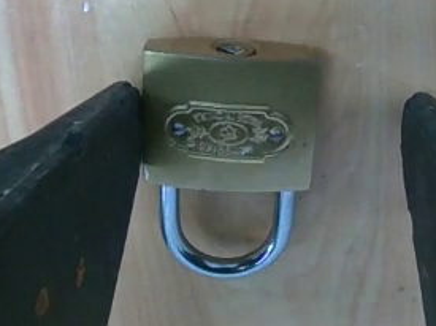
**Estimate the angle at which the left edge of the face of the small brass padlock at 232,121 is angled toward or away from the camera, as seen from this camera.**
5 deg away.

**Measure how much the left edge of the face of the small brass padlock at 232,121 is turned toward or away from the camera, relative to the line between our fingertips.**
1 deg toward.

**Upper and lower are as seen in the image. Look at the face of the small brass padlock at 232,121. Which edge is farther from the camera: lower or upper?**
Lower.

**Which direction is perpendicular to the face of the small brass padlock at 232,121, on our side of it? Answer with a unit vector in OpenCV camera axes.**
[-0.10, 0.45, -0.89]

